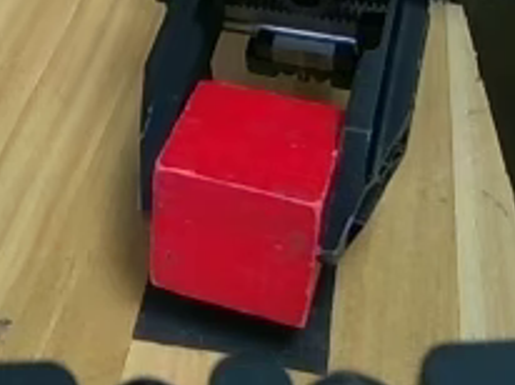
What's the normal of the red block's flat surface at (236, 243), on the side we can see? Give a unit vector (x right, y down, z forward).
(-0.24, 0.63, -0.74)

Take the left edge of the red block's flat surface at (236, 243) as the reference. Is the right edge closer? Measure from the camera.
yes

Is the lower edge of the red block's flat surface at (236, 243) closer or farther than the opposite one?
farther

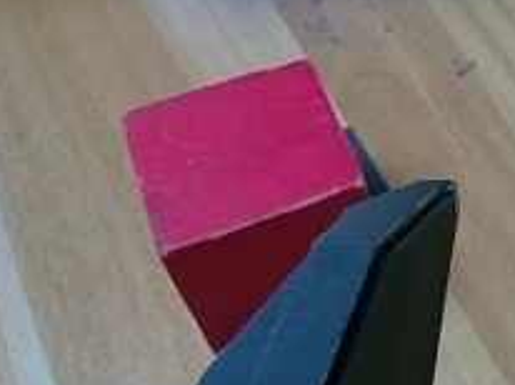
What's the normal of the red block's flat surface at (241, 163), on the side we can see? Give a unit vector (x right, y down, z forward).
(-0.25, -0.62, -0.75)

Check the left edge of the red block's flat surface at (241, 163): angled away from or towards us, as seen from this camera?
away from us

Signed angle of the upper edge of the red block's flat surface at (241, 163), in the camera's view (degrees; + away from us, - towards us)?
41

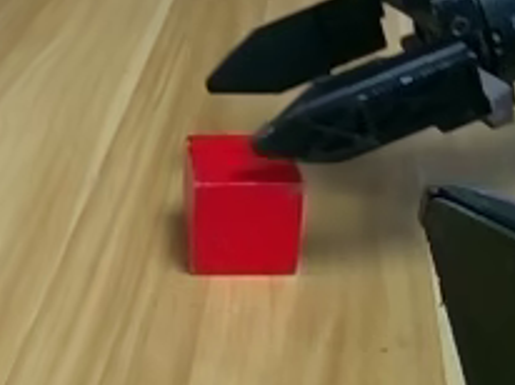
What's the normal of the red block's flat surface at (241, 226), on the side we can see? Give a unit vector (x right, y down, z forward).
(0.16, 0.48, -0.86)

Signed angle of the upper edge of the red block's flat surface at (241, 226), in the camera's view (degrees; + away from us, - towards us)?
-31

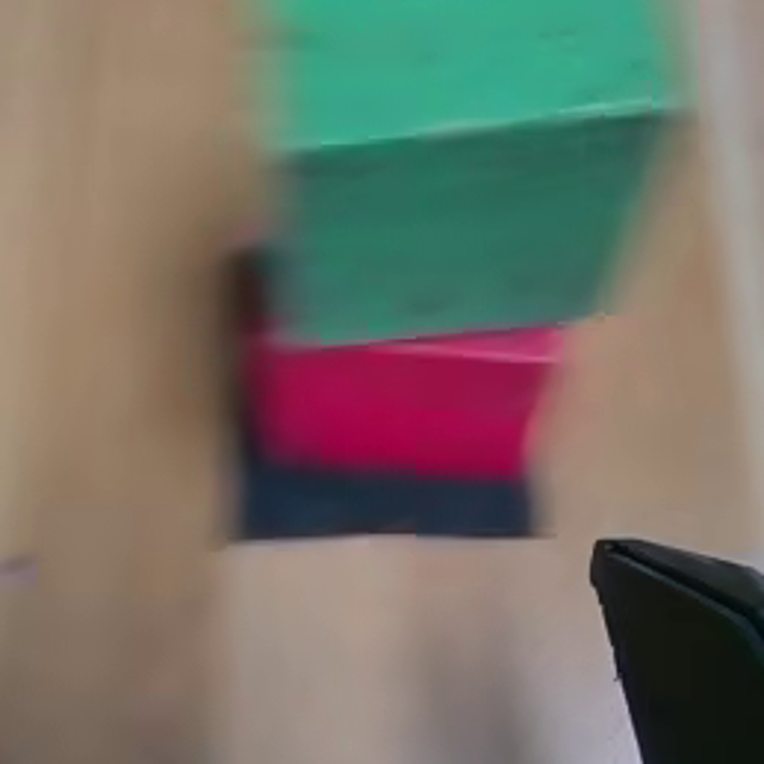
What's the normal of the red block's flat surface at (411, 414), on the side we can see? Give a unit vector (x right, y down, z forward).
(-0.09, 0.89, -0.45)

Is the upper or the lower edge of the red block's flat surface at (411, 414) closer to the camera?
the upper edge

